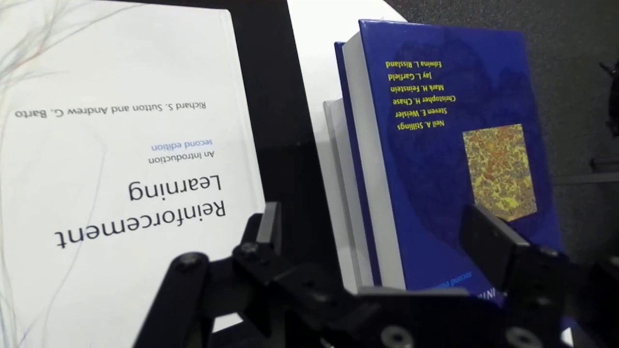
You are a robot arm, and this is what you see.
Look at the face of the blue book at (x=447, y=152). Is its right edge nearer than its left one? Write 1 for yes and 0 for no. 0
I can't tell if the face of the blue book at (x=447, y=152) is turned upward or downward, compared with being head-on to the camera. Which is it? Upward
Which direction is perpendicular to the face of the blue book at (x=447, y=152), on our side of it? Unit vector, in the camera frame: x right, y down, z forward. (0.45, -0.09, -0.89)
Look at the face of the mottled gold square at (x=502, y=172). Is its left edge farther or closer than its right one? Closer
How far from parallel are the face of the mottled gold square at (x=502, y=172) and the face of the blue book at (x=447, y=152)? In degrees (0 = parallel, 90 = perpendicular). 1°
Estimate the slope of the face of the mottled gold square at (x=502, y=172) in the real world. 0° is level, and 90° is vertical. 1°
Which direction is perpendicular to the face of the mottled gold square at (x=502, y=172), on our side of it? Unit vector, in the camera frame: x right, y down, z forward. (0.46, -0.09, -0.88)
